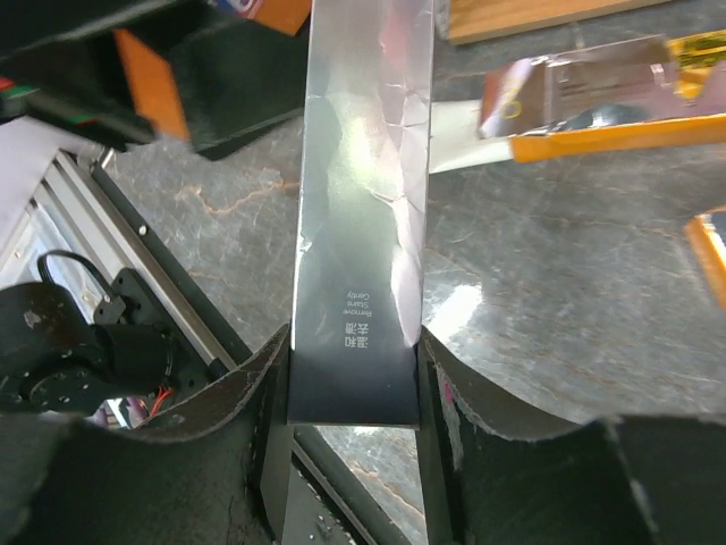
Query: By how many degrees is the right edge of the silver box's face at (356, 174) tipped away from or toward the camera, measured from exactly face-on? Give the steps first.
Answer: Normal (right, down, forward): (0.04, -0.11, -0.99)
Result: 2° away
